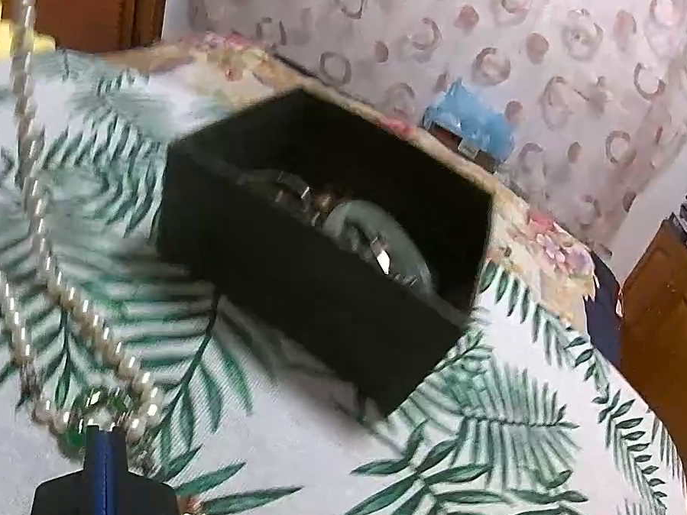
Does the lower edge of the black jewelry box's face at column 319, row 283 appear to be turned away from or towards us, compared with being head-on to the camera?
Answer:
away from us
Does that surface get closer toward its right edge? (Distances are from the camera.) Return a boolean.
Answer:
true
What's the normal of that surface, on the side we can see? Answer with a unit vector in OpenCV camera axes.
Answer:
x=-0.37, y=0.46, z=-0.81
